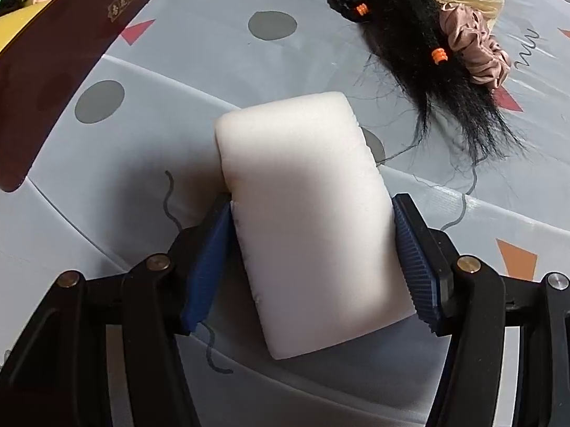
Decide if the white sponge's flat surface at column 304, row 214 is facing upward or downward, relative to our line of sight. up
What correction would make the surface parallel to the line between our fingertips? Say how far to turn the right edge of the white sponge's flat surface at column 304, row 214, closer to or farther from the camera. turn it farther from the camera by 2°
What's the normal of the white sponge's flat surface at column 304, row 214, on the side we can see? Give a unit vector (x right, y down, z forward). x=-0.12, y=-0.24, z=-0.96
